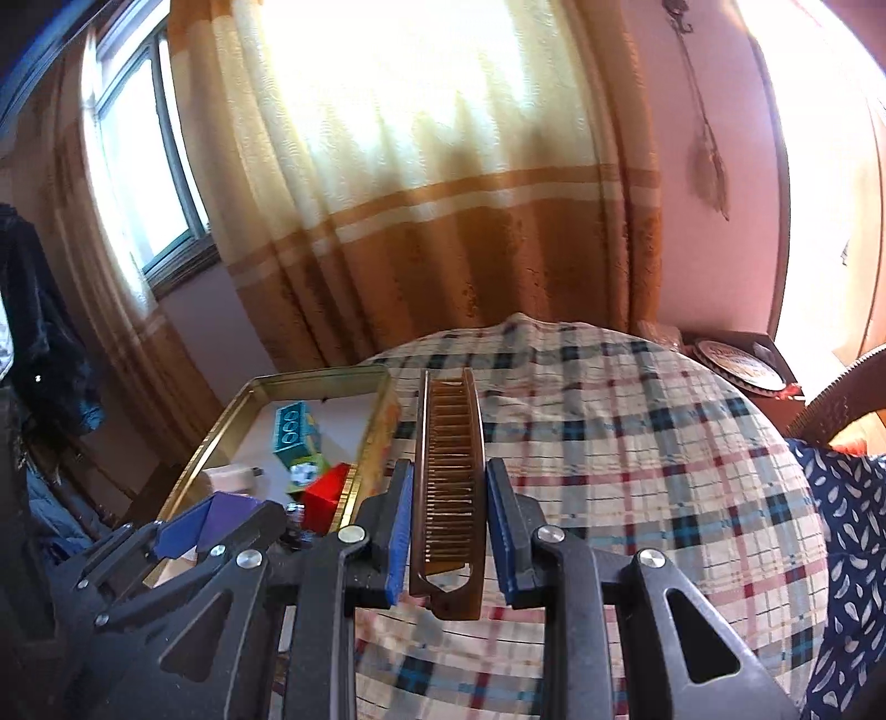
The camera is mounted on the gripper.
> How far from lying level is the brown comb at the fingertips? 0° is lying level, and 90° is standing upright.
19°
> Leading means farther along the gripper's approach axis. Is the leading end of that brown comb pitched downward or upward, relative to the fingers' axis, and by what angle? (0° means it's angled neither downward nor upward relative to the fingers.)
upward by 40°
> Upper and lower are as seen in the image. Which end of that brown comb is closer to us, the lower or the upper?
the lower end
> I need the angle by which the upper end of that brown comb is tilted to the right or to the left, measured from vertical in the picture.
0°
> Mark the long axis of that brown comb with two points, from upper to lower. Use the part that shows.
(450, 369) and (450, 620)
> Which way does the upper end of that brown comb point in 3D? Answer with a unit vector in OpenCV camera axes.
[0.01, -0.77, 0.63]
